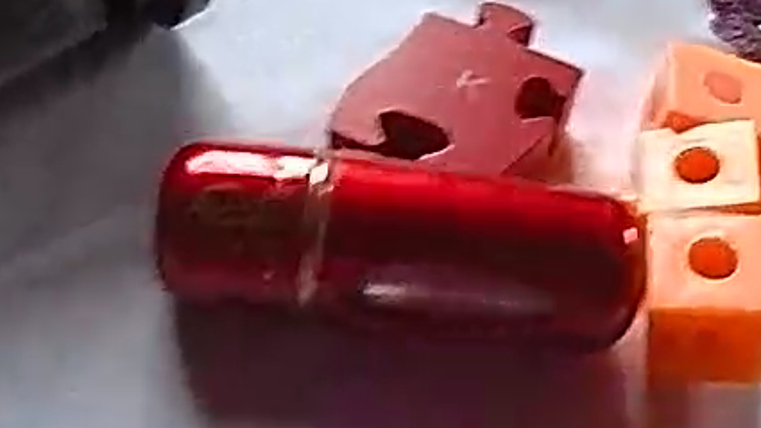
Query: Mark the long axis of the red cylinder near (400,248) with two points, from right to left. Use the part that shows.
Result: (645,281) and (156,217)
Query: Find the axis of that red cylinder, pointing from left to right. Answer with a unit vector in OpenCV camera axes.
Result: (0.99, 0.13, 0.04)
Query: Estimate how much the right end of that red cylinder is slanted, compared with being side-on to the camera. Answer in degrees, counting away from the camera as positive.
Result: 4
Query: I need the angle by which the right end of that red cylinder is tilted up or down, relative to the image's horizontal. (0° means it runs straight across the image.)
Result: 7 degrees down
